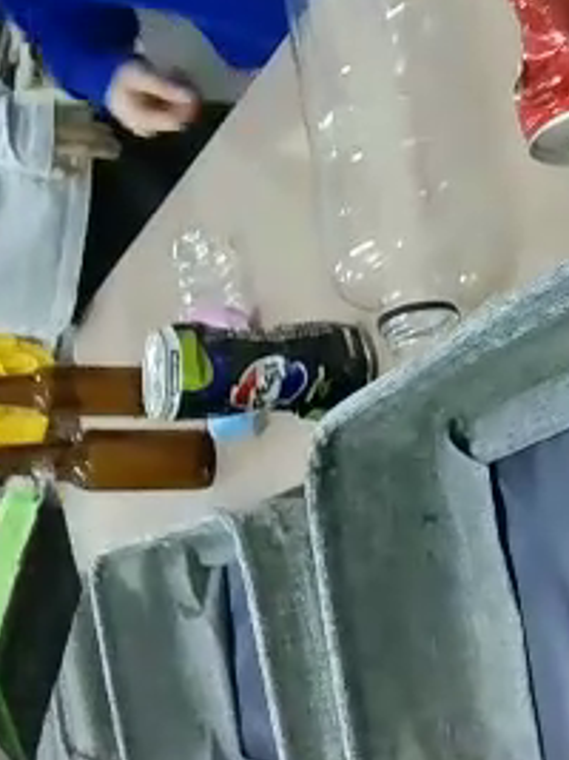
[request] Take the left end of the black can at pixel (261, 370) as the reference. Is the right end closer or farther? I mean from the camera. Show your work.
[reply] Ends: right (377, 362); left (144, 377)
Axis, left to right (right, down, forward): [0.93, -0.07, 0.36]
Result: Farther
